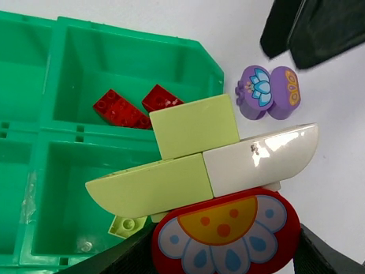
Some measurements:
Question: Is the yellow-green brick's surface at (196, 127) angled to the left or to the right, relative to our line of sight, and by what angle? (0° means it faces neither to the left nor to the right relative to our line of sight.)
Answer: 3 degrees to the left

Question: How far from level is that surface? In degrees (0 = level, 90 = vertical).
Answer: 26 degrees

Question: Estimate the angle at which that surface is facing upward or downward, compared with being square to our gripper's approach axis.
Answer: 36 degrees upward

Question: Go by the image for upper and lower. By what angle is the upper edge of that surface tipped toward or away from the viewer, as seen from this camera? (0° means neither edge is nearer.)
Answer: 3 degrees toward the viewer

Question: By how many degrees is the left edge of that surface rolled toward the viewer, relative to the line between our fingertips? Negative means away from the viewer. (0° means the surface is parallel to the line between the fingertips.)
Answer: 5

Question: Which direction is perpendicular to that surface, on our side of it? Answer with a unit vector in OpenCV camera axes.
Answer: x=-0.10, y=0.08, z=-0.99

